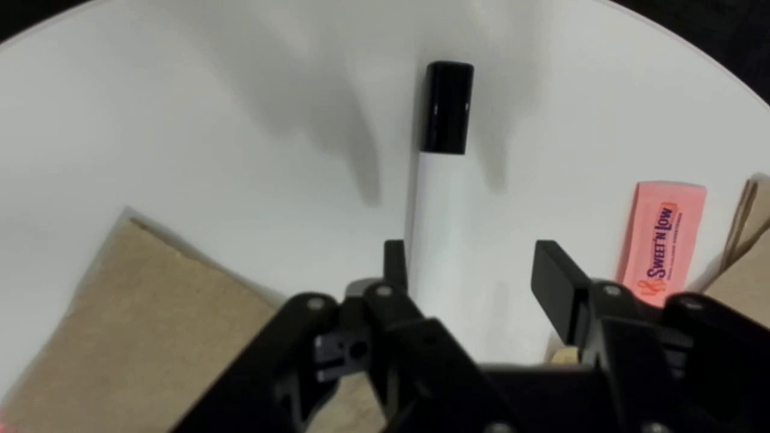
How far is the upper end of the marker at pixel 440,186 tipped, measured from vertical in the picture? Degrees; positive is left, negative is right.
-6
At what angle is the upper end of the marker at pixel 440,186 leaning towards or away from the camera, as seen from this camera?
towards the camera by 11°
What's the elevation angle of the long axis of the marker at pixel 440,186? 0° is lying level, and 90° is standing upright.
3°
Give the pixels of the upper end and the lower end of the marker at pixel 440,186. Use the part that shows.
452,61 and 428,306
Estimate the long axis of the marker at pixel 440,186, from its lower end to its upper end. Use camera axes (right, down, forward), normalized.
[0.07, -0.96, -0.25]
